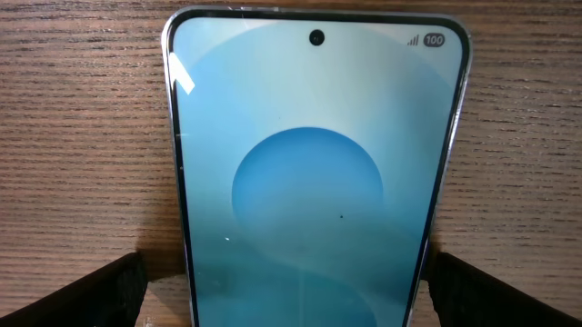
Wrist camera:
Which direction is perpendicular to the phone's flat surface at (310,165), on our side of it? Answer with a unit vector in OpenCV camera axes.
[-0.01, 0.32, -0.95]
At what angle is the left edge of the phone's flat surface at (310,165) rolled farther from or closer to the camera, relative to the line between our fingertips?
0°.
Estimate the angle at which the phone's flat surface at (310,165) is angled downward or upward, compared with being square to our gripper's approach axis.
7° upward.
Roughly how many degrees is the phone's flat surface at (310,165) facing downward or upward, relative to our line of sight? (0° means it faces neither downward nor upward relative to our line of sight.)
19° downward.
